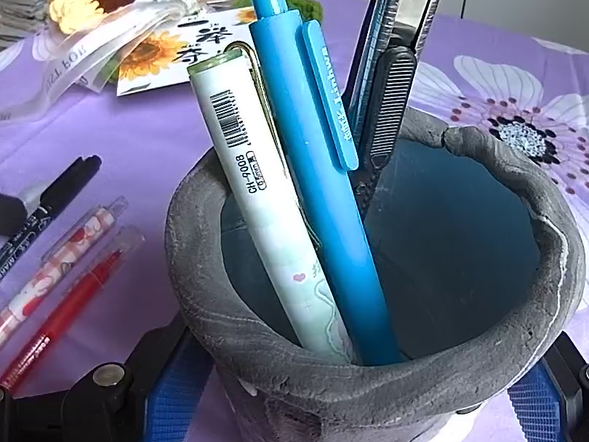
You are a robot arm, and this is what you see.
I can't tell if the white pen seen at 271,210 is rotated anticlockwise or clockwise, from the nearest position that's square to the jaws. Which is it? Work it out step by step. Ends: lower 335,369; upper 217,48
Axis, upper to lower (right, down, forward): [0.32, 0.89, 0.34]
Fingers: [0.13, -0.37, 0.92]
Result: anticlockwise
